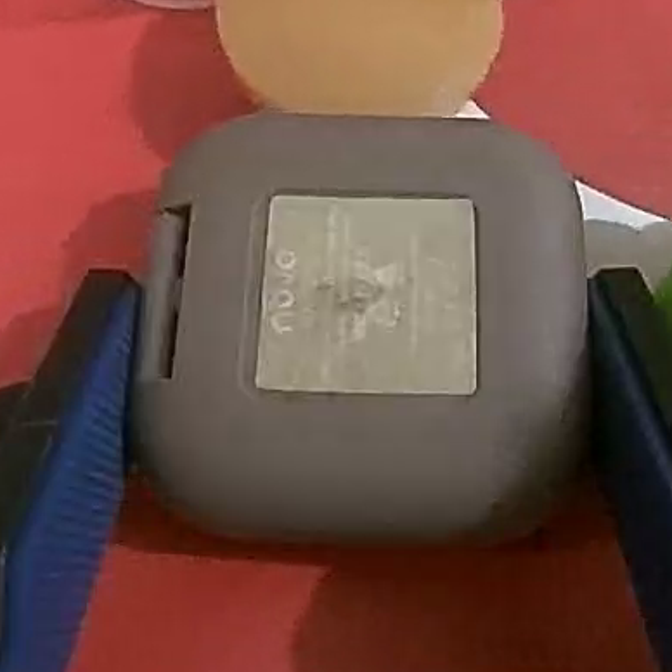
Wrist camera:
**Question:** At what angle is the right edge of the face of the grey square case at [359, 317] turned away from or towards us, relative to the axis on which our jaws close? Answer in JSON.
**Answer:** {"direction": "away", "degrees": 2}

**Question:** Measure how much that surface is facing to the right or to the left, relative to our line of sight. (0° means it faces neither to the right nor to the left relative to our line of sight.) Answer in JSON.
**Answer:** {"direction": "right", "degrees": 3}

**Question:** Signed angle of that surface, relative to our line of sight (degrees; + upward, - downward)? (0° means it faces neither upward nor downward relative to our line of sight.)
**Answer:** 21

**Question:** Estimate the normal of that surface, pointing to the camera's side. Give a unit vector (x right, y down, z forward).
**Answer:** x=0.03, y=-0.35, z=-0.94

